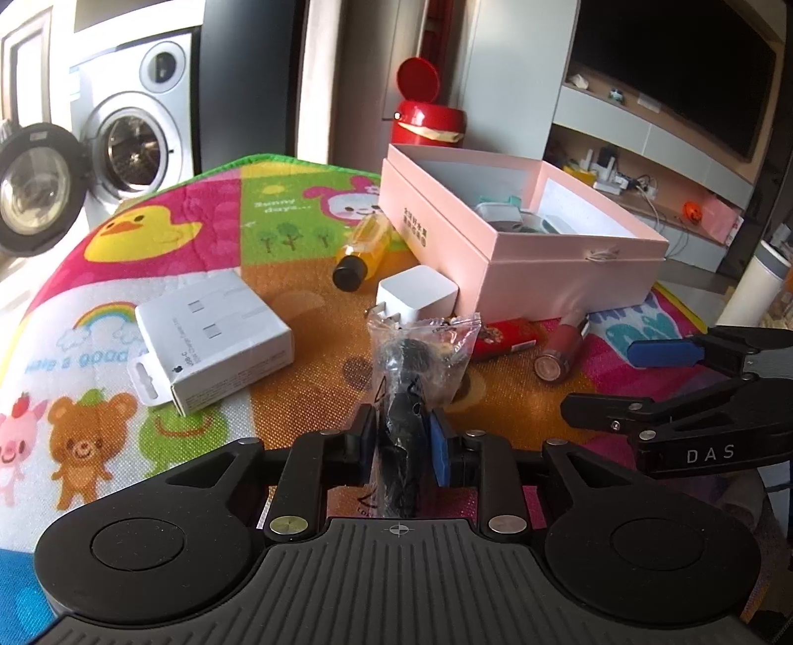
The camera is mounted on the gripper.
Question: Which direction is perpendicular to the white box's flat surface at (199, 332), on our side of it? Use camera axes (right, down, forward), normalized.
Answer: (0.18, -0.75, -0.64)

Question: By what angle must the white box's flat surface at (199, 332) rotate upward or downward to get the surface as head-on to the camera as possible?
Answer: Turn it down by 48 deg.

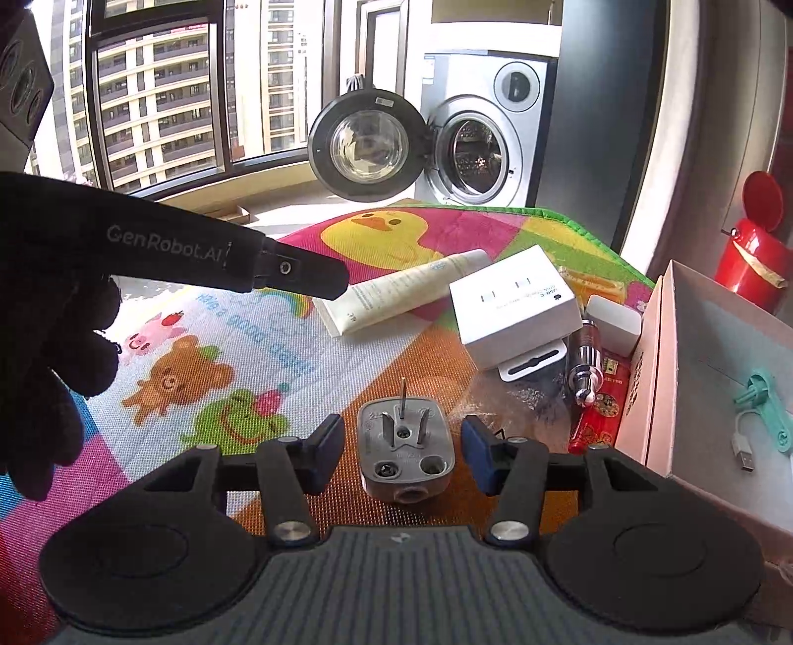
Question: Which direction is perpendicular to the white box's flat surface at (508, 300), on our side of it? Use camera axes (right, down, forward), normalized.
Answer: (-0.48, -0.70, -0.53)

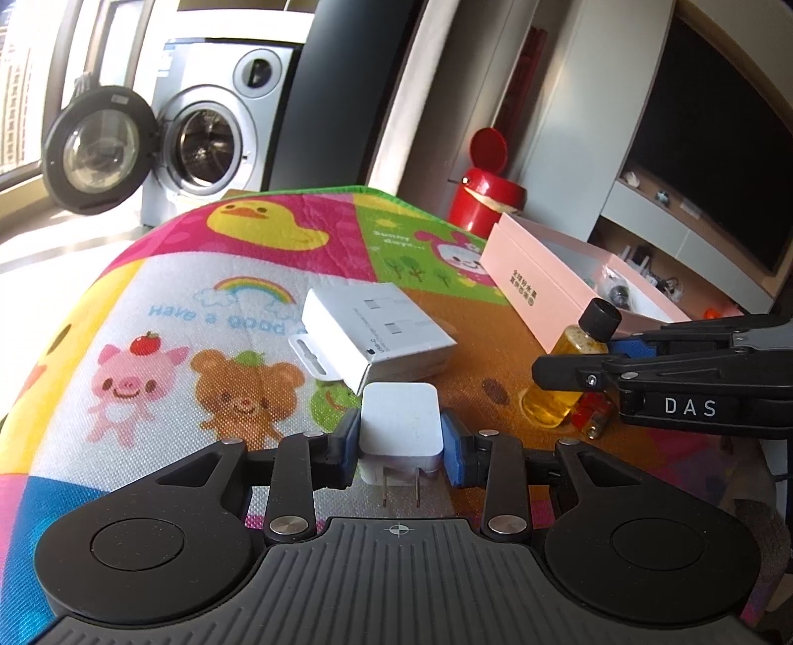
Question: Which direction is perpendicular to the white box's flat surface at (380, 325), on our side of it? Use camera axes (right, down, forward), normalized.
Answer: (0.34, -0.78, -0.53)

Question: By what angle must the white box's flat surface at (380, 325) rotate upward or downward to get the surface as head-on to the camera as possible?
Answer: Turn it down by 55 deg.

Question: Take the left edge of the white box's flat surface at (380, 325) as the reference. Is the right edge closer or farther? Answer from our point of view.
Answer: Farther.

